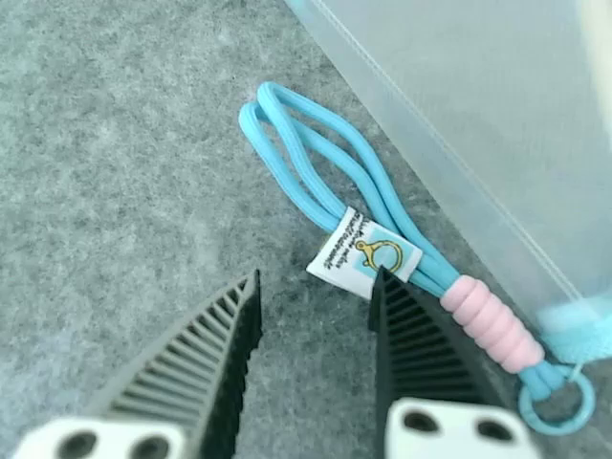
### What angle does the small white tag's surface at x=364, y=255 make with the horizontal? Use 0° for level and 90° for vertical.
6°

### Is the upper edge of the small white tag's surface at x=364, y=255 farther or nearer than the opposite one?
Farther

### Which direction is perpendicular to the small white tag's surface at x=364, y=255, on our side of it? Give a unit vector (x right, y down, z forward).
(-0.02, -0.20, -0.98)

